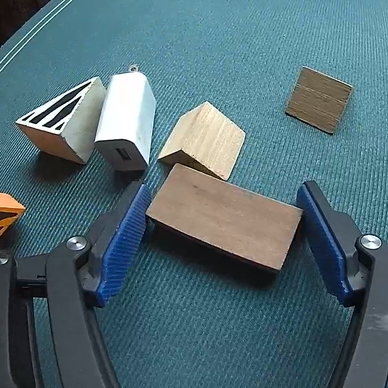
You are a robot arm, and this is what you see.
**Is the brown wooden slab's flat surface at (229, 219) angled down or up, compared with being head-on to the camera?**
Up

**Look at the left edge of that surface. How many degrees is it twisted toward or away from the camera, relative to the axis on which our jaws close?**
Away by 3°

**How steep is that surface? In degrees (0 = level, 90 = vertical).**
3°

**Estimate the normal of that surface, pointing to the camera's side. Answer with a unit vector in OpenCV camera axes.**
[-0.14, -0.35, -0.92]

